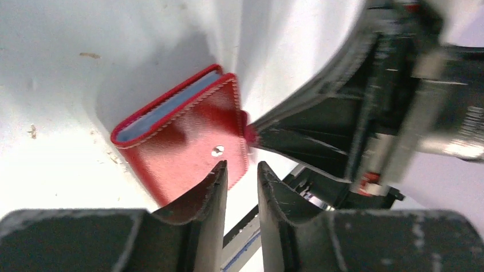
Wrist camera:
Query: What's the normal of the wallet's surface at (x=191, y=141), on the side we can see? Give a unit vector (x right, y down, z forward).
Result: x=0.68, y=0.46, z=-0.58
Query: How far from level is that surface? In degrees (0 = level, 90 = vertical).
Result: 6 degrees
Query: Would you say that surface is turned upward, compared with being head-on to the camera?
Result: nope
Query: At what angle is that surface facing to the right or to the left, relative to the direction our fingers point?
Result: right by 44 degrees
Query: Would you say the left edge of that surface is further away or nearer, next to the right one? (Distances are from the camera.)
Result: nearer
